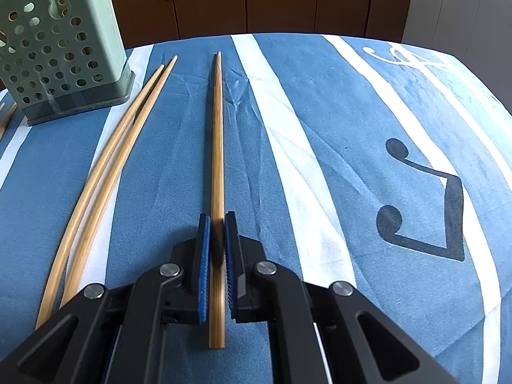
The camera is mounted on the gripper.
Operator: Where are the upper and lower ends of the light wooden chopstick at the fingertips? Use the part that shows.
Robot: <218, 51> and <217, 348>
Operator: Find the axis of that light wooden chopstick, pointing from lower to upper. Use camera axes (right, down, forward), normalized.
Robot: [-0.09, -0.83, 0.55]
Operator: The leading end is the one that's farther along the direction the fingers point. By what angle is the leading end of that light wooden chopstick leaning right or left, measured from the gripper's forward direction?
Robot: 0 degrees
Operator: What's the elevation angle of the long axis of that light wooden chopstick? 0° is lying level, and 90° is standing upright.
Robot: 1 degree
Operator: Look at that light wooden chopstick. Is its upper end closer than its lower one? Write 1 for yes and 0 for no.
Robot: 0
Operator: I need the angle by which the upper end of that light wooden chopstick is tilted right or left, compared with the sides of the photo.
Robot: 0 degrees
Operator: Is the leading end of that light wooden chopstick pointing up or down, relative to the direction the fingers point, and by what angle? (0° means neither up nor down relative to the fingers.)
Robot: Up by 34 degrees
